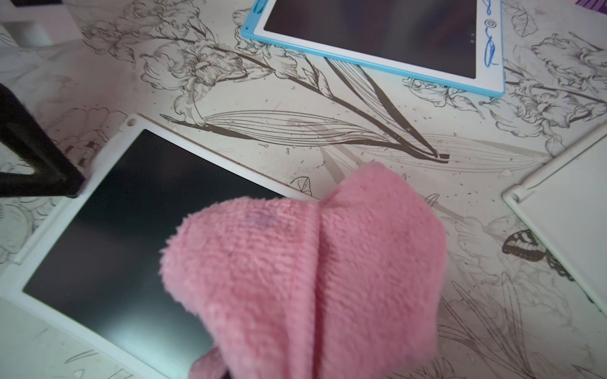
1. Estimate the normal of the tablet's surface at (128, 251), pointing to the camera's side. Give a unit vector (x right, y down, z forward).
(0.03, -0.33, -0.95)
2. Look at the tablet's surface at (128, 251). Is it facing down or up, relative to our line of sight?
Up
